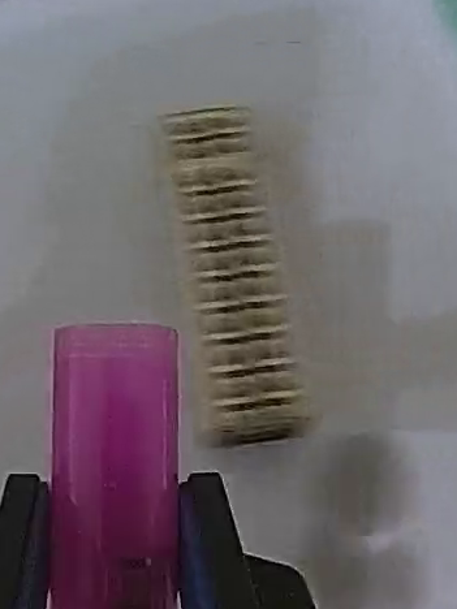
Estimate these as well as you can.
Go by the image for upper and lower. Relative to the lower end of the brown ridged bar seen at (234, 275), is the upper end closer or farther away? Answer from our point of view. farther away
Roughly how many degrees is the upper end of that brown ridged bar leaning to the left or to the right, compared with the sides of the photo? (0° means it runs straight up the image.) 9° left
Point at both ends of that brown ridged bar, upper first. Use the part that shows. (205, 107) and (258, 444)
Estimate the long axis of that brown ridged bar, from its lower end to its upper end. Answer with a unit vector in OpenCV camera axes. x=-0.14, y=-0.92, z=0.36
